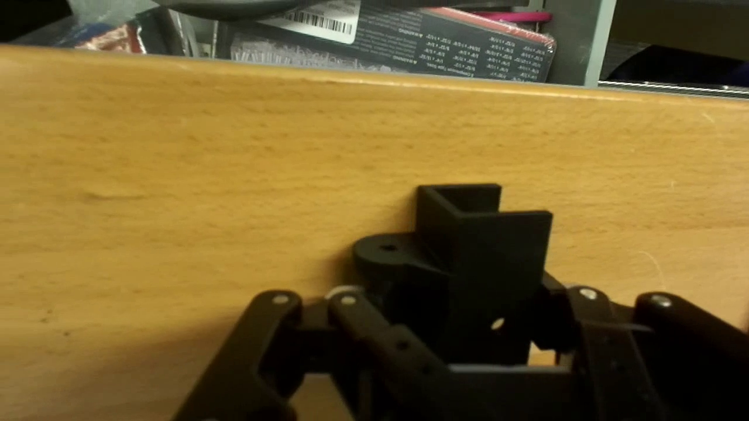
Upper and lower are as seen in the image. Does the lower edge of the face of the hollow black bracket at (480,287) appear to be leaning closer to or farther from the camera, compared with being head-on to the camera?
farther
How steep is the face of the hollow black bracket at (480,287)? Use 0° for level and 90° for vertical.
6 degrees
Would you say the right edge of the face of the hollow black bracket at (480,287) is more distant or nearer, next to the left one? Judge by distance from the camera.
more distant
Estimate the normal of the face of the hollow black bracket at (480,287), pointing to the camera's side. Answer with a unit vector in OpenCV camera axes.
x=0.19, y=0.25, z=-0.95
